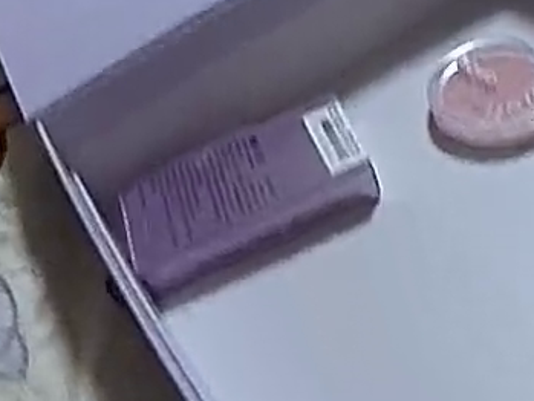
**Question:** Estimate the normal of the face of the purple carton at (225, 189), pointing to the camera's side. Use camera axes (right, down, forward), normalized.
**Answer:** (-0.33, -0.66, -0.68)

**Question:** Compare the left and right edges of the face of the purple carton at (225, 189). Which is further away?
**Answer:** left

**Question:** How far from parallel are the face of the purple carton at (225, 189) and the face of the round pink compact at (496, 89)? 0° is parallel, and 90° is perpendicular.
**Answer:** 3 degrees

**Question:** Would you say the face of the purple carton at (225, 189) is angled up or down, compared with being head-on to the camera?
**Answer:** up

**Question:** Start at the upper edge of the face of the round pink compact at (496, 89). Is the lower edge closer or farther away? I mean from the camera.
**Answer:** closer

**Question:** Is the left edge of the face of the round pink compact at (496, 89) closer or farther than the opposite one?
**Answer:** farther

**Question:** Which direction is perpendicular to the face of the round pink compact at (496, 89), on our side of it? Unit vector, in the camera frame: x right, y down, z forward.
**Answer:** (-0.35, -0.62, -0.71)

